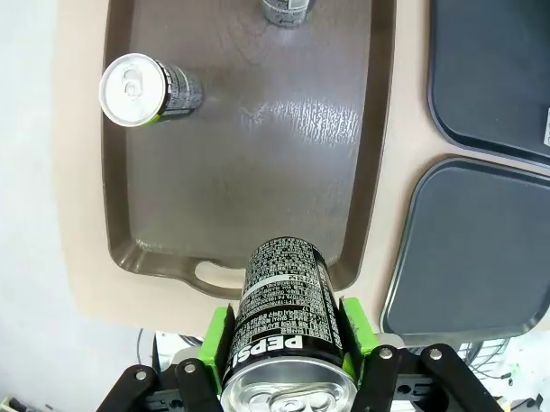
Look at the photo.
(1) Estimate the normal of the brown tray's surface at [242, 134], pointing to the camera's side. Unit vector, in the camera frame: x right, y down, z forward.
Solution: (0.01, 0.32, -0.95)
